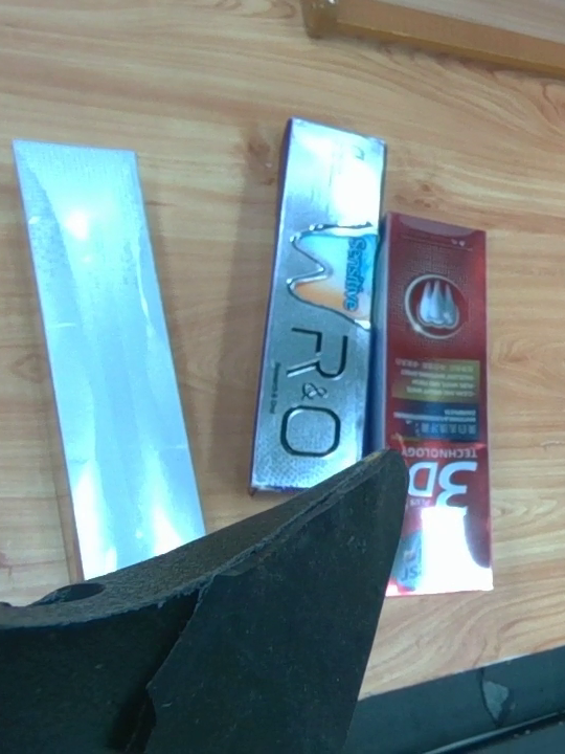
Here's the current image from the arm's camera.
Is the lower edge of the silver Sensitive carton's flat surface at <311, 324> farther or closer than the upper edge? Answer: closer
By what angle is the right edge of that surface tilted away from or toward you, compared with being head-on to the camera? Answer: away by 11°
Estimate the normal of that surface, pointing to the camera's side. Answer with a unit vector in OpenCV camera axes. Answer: x=0.14, y=-0.24, z=-0.96
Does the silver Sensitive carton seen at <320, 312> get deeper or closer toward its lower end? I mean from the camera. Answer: closer
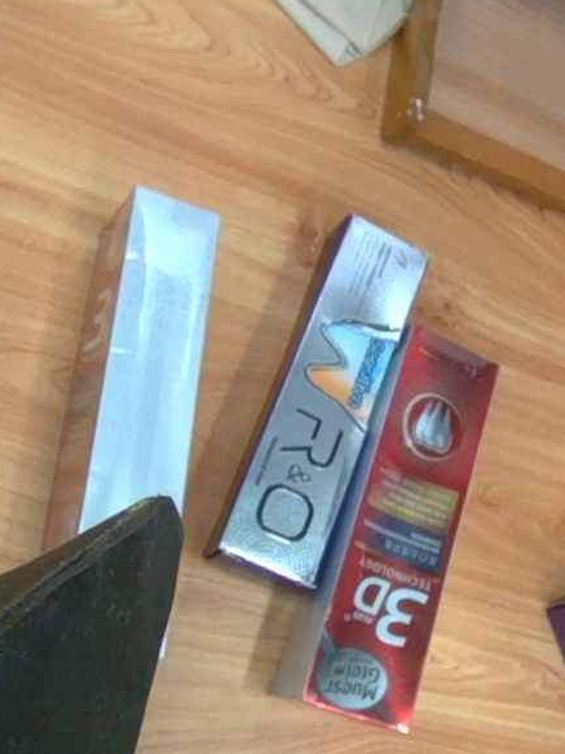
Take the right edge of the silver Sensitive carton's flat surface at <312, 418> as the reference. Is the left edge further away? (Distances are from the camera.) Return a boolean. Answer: false
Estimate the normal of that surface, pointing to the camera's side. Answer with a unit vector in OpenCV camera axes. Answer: x=0.34, y=-0.26, z=-0.90
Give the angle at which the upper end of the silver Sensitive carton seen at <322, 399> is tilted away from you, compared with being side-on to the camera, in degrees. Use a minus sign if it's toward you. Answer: 23
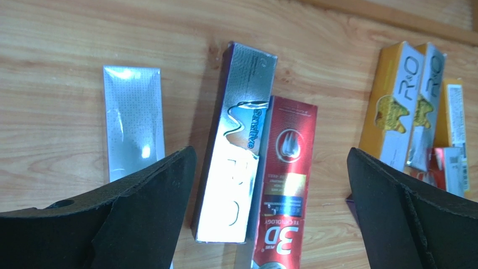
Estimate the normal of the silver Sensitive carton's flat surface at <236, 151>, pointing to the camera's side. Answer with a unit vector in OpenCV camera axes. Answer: x=0.34, y=-0.02, z=-0.94
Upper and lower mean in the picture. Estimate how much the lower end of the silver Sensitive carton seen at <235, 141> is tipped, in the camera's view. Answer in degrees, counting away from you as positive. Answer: -4
